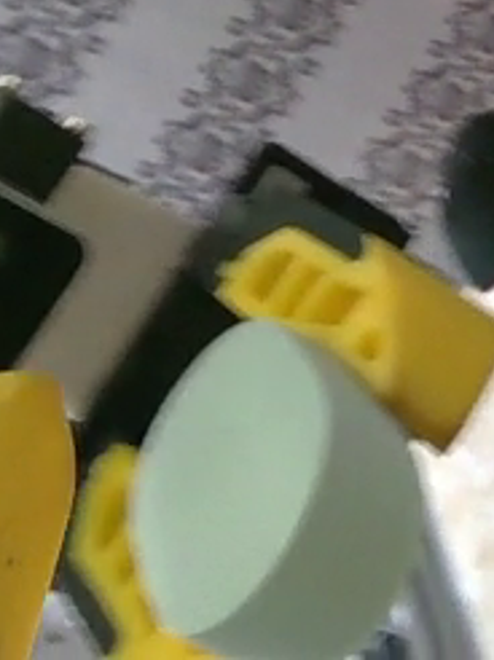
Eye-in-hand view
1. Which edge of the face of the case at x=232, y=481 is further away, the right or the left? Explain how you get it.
Normal (right, down, forward): [-0.75, -0.46, -0.48]
Result: The left edge
